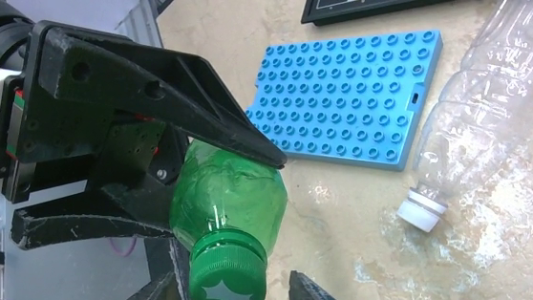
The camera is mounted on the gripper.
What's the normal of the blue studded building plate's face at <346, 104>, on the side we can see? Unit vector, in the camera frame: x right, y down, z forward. x=-0.53, y=-0.38, z=-0.76
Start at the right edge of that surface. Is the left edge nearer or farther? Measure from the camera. farther
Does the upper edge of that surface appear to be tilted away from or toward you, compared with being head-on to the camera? away from me
